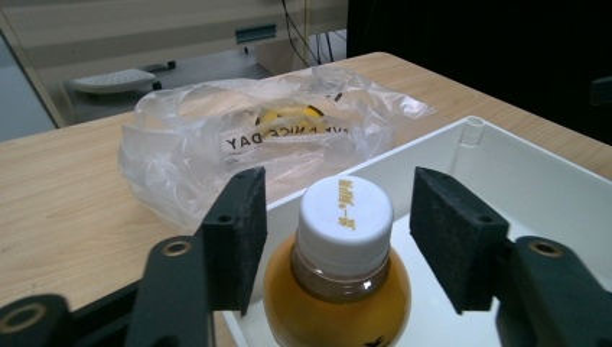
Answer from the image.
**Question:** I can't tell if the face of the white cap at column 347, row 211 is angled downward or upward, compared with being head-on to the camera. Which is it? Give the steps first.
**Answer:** Normal (right, down, forward): [0.05, -0.76, -0.65]
Result: Upward.

